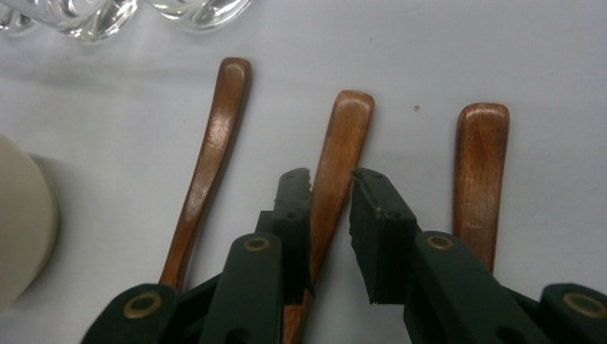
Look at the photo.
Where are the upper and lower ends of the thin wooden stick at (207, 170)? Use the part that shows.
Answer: (245, 60) and (168, 287)
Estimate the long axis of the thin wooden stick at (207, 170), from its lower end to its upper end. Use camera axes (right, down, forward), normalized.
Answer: [0.29, -0.95, 0.11]
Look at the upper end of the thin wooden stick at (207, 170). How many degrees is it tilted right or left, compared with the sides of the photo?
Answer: 19° right.
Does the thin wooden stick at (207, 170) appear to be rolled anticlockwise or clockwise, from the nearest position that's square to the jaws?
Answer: Clockwise.
